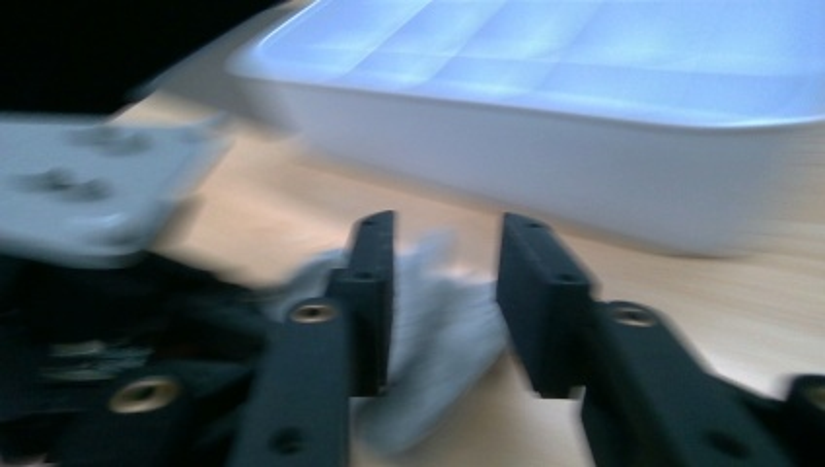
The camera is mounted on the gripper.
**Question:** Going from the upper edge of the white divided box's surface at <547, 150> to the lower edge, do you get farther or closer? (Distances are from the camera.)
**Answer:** farther

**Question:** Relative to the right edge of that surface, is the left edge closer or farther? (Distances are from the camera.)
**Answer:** farther

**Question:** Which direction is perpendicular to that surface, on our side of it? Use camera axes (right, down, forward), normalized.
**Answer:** (-0.51, 0.73, -0.46)

